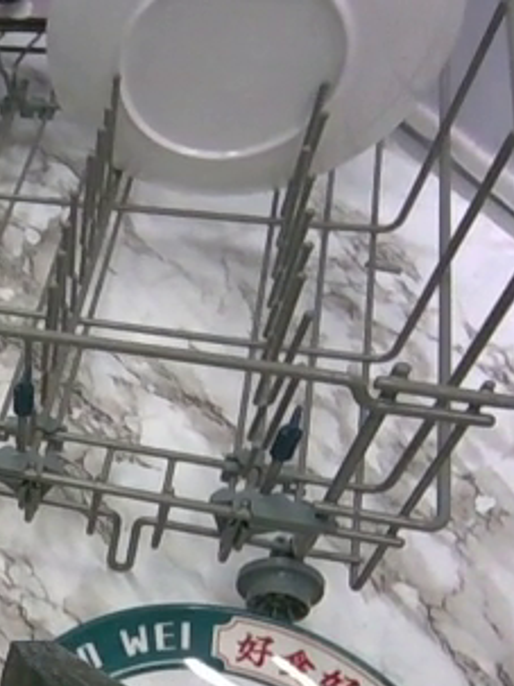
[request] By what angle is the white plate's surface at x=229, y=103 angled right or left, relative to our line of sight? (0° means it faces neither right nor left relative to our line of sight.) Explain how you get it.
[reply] Normal (right, down, forward): [-0.10, 0.72, -0.69]
Result: 6° left.
